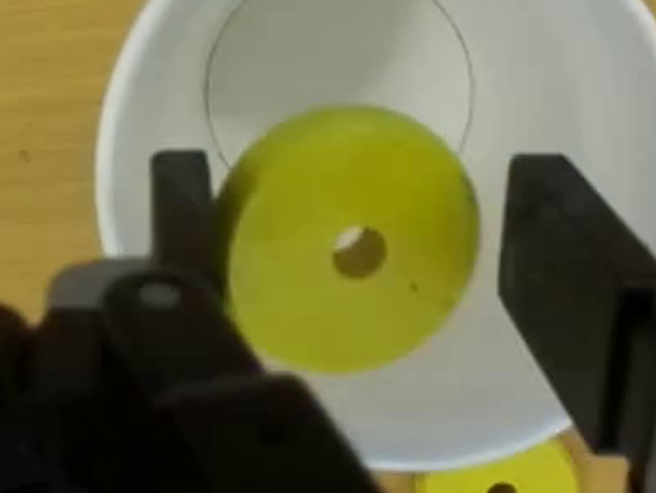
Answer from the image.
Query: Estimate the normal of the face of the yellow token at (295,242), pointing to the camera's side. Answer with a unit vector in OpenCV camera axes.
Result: [0.03, 0.41, -0.91]
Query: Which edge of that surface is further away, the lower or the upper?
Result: the lower edge
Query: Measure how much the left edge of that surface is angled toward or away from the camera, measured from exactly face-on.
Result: 0 degrees
